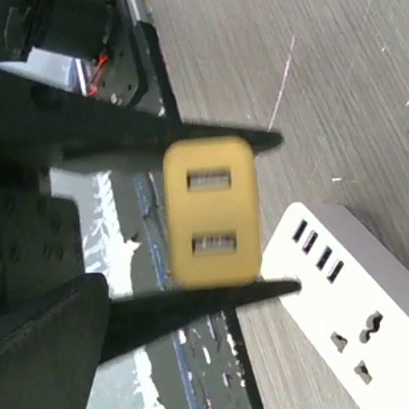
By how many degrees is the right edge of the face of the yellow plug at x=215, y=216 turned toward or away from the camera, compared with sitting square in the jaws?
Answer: 2 degrees away from the camera.
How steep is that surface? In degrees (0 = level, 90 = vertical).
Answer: 51 degrees.
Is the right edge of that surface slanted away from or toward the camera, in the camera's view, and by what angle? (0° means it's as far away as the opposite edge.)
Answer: 4 degrees toward the camera.
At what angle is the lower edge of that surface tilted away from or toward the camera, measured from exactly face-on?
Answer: 3 degrees toward the camera.
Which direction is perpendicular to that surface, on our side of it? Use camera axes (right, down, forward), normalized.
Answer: (-0.09, -0.07, -0.99)
